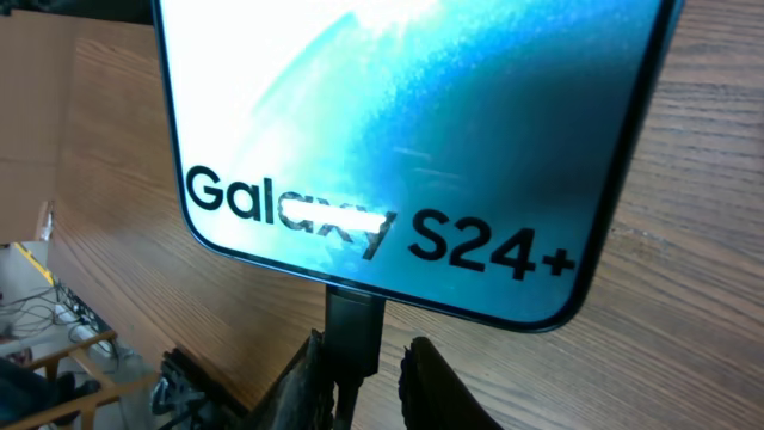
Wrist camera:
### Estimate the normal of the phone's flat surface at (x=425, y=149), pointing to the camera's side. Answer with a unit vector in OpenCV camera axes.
[-0.28, 0.32, -0.91]

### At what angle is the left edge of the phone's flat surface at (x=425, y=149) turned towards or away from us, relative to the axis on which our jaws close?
Away by 17 degrees.

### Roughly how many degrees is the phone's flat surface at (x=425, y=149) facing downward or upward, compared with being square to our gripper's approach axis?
Up by 5 degrees.

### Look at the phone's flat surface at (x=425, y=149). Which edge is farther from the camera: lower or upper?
Lower.

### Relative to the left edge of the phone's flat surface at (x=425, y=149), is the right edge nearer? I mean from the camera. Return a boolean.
True

